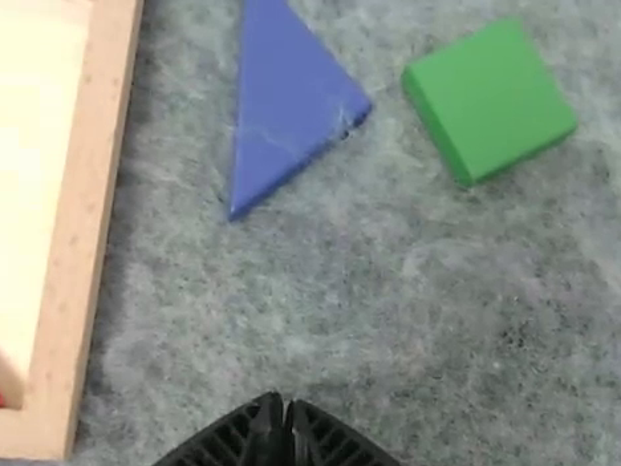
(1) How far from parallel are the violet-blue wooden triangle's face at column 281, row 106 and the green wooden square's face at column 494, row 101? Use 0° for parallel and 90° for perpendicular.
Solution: 2°
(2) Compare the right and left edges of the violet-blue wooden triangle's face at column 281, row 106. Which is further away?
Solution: the right edge
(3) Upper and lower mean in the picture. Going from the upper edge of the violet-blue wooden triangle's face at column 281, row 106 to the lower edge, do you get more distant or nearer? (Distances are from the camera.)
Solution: nearer
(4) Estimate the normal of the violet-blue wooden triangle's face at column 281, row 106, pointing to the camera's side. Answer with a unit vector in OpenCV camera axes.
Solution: x=0.18, y=-0.27, z=-0.95
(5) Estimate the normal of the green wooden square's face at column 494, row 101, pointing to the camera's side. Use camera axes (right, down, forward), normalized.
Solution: x=0.15, y=-0.28, z=-0.95
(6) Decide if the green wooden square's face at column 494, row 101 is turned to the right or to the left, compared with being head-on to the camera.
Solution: to the right
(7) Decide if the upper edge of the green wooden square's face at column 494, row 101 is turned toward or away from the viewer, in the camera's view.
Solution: away from the viewer
